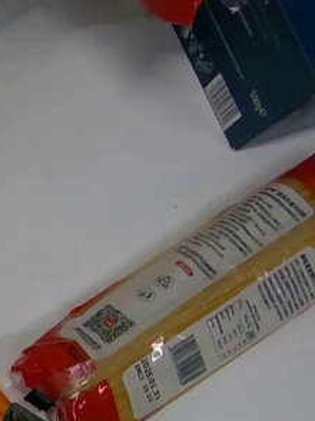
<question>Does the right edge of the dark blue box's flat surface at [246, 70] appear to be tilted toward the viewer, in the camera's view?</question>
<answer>Yes</answer>
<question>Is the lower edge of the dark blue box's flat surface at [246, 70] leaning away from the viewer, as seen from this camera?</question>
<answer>Yes</answer>
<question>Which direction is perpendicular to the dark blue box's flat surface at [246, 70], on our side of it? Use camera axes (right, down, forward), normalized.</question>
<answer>(-0.78, 0.23, -0.59)</answer>
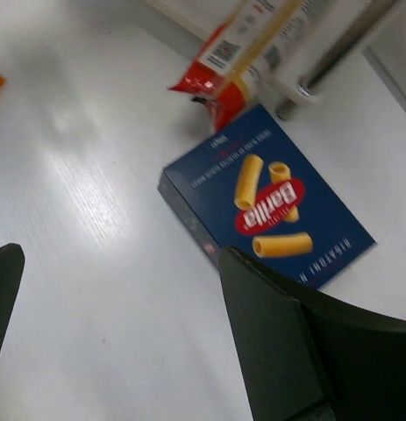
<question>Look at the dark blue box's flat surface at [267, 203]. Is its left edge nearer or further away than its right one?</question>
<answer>Nearer</answer>
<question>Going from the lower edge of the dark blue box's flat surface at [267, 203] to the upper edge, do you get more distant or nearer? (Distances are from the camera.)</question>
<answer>More distant</answer>
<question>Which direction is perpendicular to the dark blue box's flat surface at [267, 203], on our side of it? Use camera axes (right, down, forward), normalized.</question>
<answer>(0.21, -0.19, -0.96)</answer>
